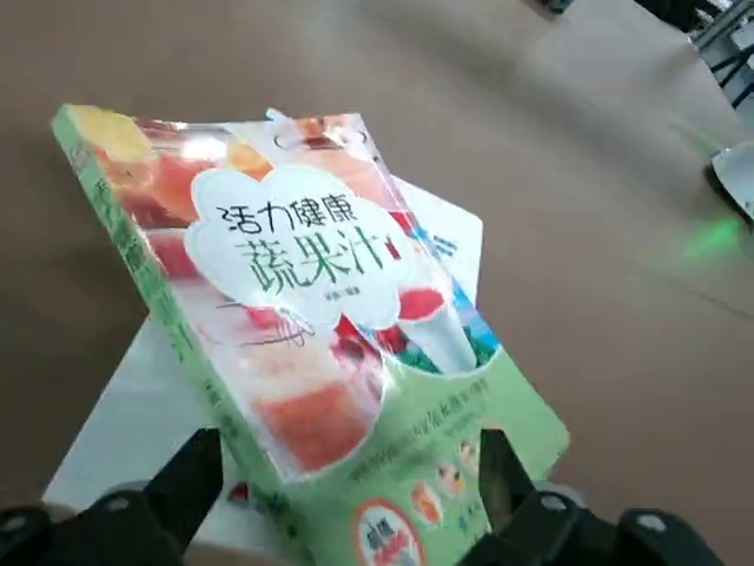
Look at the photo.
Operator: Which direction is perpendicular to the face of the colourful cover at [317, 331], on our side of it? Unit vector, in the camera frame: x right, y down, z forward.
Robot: [0.53, -0.45, -0.71]
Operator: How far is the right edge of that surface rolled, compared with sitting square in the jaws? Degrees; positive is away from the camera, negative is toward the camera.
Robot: 33
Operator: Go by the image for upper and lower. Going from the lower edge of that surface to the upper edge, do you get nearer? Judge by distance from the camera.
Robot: No
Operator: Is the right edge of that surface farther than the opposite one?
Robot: Yes
